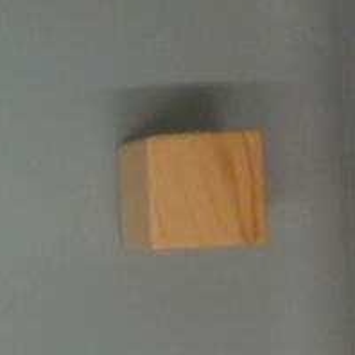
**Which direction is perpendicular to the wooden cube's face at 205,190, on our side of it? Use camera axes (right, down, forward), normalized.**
[0.30, -0.03, -0.95]

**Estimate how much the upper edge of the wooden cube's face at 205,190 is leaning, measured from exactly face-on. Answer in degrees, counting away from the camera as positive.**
1

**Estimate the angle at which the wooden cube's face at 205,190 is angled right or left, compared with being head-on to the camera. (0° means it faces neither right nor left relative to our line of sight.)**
right by 19°

